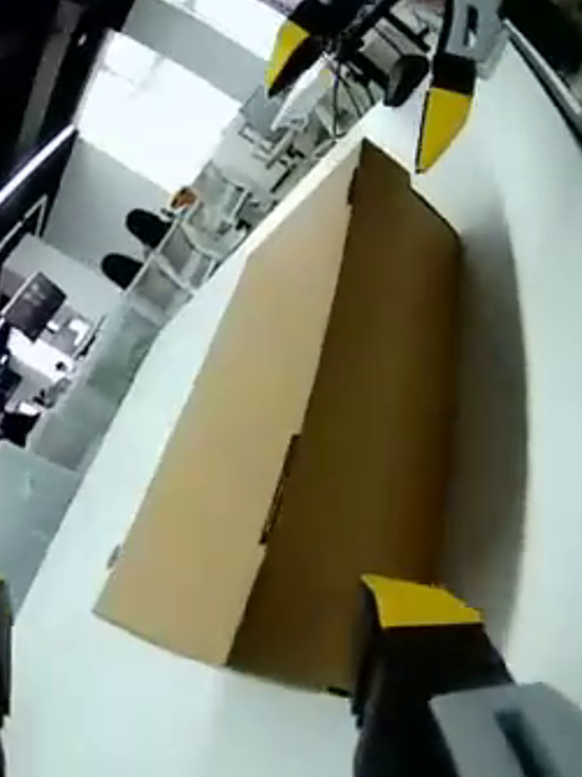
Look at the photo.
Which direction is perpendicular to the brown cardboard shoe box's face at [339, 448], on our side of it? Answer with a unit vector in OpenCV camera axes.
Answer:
(0.63, -0.29, -0.72)
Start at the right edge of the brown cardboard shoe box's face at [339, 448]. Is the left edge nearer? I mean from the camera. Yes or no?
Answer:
Yes
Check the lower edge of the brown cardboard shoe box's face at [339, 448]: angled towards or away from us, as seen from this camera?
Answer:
Towards
